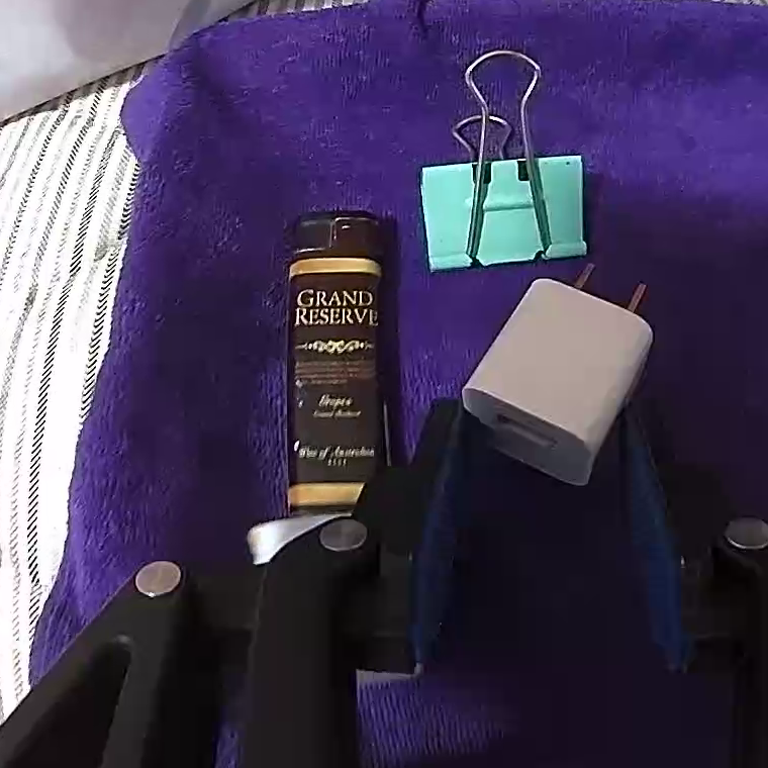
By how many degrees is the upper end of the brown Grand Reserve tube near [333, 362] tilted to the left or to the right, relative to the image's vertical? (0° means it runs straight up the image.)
left by 1 degree
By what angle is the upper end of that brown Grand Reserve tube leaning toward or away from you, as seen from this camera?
away by 24 degrees
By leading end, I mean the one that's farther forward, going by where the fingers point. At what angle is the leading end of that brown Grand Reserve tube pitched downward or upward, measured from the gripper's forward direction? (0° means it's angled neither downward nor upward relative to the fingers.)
up by 43 degrees
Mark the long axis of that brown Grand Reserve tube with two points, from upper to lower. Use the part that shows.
[333, 210] and [341, 514]
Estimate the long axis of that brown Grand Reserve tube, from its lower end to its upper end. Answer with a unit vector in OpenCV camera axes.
(-0.06, -0.93, 0.36)
